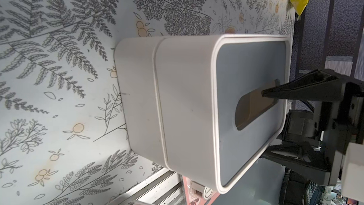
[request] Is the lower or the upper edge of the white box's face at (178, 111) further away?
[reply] the lower edge
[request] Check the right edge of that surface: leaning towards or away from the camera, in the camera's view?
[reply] towards the camera
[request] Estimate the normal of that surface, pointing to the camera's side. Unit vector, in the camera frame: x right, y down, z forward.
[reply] [-0.70, 0.24, -0.68]
